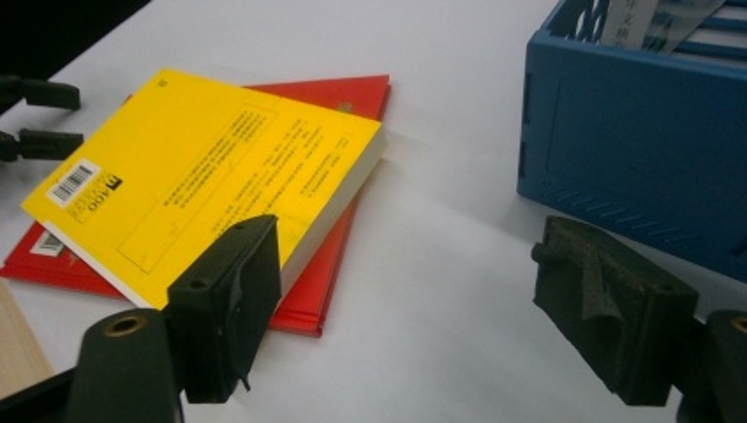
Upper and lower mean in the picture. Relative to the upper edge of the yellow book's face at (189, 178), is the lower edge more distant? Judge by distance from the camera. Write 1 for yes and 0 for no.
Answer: 0
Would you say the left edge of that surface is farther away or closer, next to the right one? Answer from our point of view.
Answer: Farther away.
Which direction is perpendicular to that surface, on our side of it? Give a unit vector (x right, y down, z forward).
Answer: (-0.27, -0.50, -0.82)
